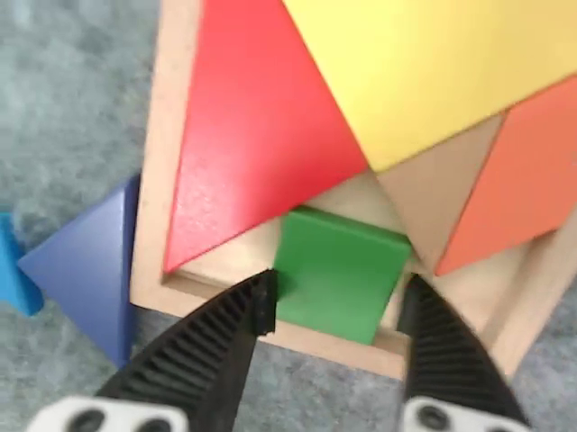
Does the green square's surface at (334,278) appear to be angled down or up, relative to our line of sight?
down
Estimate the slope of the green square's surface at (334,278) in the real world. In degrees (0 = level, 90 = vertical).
2 deg
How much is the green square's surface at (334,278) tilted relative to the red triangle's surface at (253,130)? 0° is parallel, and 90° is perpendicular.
3 deg
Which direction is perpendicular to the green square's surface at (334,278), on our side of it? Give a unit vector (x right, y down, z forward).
(-0.11, 0.35, -0.93)
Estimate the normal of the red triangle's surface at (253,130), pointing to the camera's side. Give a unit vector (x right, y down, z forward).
(-0.06, 0.35, -0.93)
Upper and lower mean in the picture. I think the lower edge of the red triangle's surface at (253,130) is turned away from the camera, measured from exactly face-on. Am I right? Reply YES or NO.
YES
